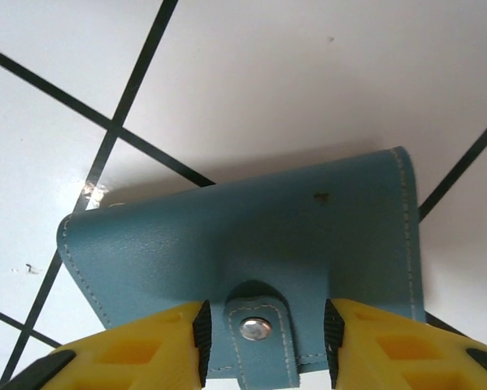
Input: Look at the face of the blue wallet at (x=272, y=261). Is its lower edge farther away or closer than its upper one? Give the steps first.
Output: Normal (right, down, forward): (-0.12, 0.34, -0.93)
Result: Farther away
